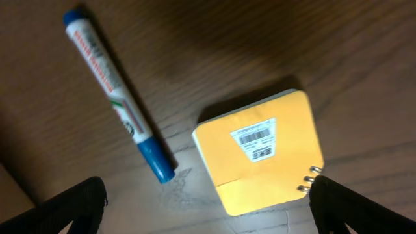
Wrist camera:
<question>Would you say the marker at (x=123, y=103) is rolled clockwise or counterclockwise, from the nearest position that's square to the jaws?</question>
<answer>Counterclockwise</answer>
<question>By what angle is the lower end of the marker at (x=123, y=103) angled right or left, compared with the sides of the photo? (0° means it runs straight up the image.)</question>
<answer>Right by 30°</answer>
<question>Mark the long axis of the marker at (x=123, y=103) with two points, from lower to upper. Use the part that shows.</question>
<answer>(x=168, y=180) and (x=70, y=11)</answer>
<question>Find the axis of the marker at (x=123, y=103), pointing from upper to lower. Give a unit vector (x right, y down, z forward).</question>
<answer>[0.43, 0.87, 0.22]</answer>
